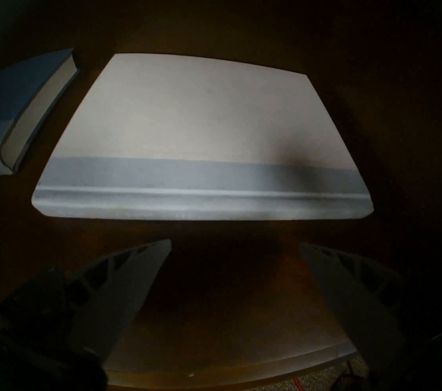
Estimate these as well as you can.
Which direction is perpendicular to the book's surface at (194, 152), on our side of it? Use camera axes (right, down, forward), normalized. (0.11, -0.49, -0.86)
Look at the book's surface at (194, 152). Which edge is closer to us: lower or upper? Lower.
